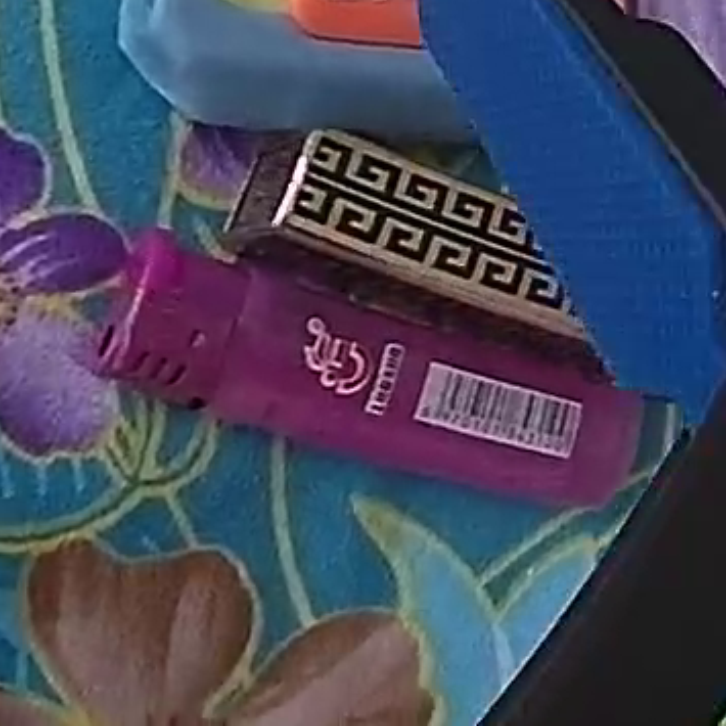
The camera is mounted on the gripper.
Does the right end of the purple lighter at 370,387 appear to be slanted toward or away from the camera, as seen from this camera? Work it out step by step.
Ends: right 637,451; left 106,299
Axis, left to right (right, down, forward): x=0.85, y=0.31, z=0.43
Result: Away.

